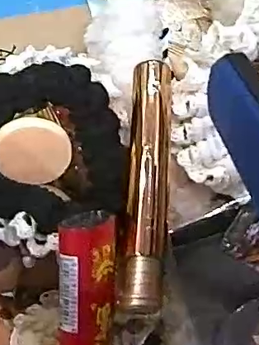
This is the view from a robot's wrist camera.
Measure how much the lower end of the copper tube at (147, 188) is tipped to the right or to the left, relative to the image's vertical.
3 degrees left

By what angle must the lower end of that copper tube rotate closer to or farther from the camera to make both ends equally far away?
turn it 19 degrees farther from the camera

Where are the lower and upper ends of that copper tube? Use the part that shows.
(136, 314) and (151, 60)

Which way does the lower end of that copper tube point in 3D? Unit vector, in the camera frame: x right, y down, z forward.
[-0.04, 0.94, -0.34]

